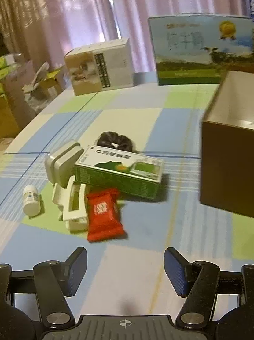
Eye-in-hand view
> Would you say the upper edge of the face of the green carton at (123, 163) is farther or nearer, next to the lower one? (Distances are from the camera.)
farther
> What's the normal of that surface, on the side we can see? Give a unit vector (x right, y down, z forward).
[0.08, -0.80, -0.60]
